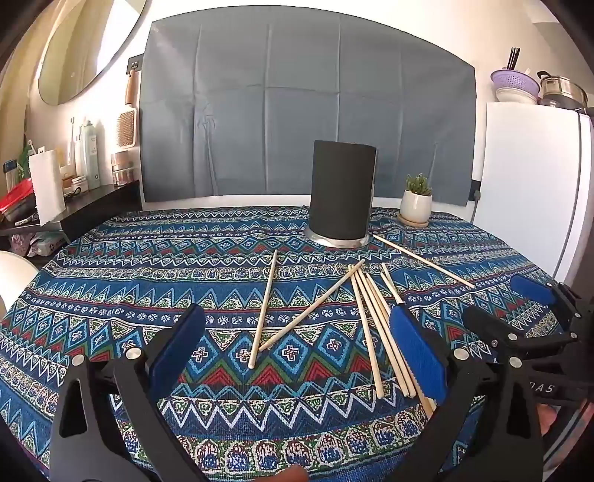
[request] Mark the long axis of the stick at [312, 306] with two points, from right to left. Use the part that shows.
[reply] [363, 260] and [259, 350]
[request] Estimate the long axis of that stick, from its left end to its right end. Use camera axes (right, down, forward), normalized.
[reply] x=0.63, y=-0.32, z=0.71
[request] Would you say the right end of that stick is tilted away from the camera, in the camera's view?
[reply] yes
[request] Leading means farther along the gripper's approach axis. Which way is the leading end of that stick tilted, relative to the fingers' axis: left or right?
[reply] right
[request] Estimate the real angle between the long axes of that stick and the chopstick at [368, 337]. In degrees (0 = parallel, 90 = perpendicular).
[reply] 36°
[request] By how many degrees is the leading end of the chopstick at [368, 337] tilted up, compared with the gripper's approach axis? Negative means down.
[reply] 9
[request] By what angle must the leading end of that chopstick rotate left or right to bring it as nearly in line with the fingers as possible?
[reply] turn it 4° left
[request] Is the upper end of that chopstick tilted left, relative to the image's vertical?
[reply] yes
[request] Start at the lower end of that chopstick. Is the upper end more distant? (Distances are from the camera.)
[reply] yes
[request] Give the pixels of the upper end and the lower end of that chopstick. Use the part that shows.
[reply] [352, 276] and [381, 398]
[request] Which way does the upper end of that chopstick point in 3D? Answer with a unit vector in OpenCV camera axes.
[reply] x=0.06, y=-0.40, z=0.91
